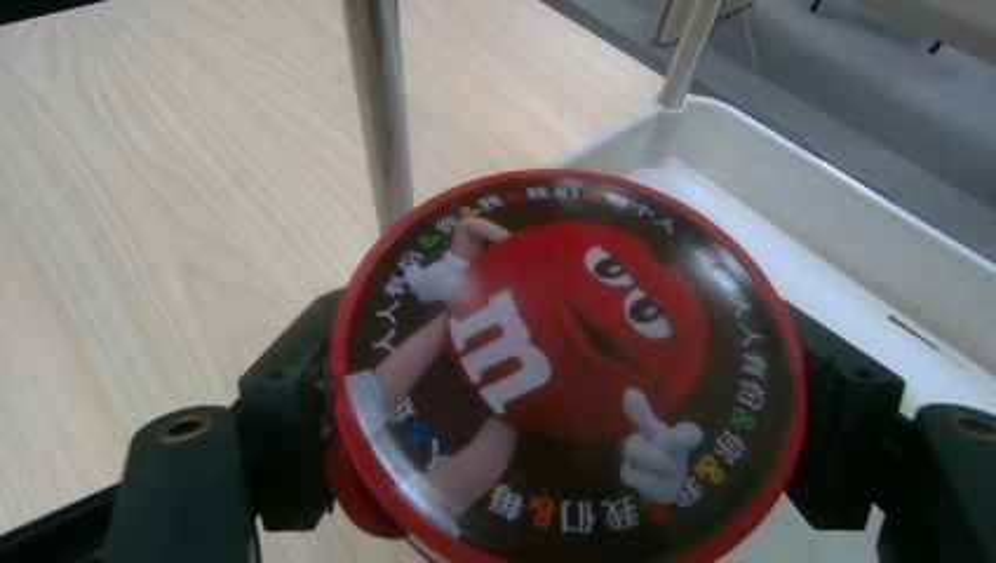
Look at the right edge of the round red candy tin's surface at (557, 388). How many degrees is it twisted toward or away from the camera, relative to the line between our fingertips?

2 deg away from the camera

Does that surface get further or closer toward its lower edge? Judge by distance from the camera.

Closer

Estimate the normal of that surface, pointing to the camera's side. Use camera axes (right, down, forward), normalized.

(0.04, -0.52, -0.85)

